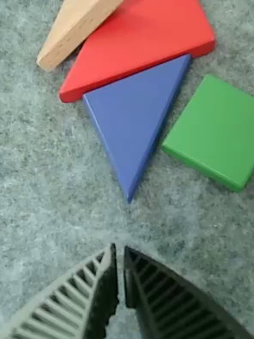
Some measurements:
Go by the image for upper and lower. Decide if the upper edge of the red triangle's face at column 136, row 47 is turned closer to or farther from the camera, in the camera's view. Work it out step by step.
Normal (right, down, forward): [-0.08, -0.32, -0.94]
Result: Farther
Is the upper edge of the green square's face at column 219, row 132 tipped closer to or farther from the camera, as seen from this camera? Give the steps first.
Normal (right, down, forward): [-0.13, -0.35, -0.93]
Result: Farther
